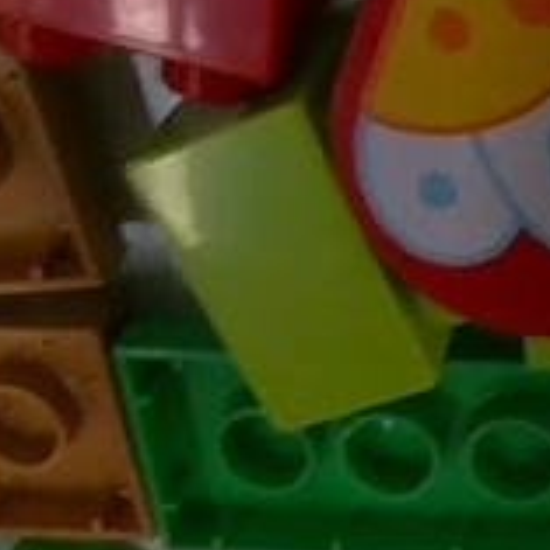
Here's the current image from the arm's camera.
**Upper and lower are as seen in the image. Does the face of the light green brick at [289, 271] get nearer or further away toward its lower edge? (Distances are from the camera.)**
further away

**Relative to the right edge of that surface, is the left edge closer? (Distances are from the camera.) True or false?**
false

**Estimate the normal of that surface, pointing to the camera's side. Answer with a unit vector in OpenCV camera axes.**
(-0.24, 0.43, -0.87)

